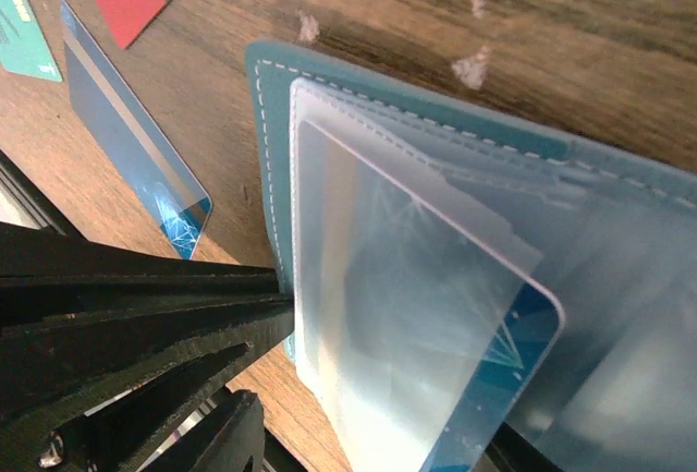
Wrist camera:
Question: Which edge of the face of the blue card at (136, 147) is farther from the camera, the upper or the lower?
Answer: The lower edge

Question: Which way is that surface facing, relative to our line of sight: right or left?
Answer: Left

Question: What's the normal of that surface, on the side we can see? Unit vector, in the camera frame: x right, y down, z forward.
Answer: (-0.65, 0.44, -0.62)

